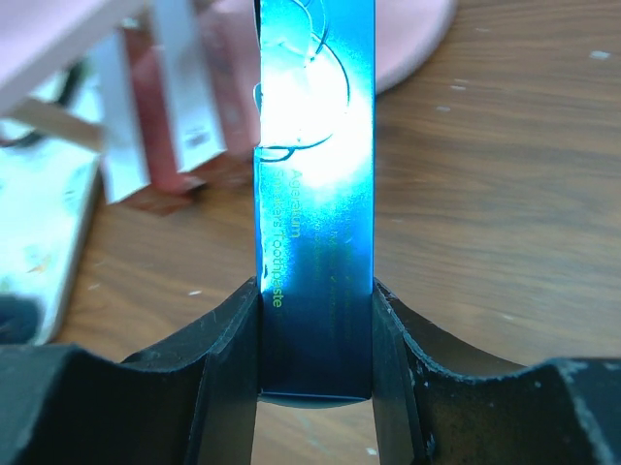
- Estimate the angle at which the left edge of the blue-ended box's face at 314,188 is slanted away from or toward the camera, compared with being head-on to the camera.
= 4° away.
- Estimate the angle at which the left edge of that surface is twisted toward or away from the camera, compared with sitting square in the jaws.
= 3° away.
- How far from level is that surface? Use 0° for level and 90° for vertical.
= 23°.
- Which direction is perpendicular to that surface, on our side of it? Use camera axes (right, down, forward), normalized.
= x=-0.08, y=0.00, z=-1.00
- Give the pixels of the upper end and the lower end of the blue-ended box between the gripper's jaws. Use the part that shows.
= 312,0 and 317,404
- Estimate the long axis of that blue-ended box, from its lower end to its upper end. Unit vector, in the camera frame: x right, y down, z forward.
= x=-0.01, y=-1.00, z=0.00
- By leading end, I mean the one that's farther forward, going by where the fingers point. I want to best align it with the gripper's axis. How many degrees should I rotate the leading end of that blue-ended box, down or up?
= Turn it 41° down.
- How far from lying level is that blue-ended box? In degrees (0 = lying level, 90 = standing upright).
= 11°.
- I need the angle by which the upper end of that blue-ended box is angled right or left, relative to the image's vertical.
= 1° left.
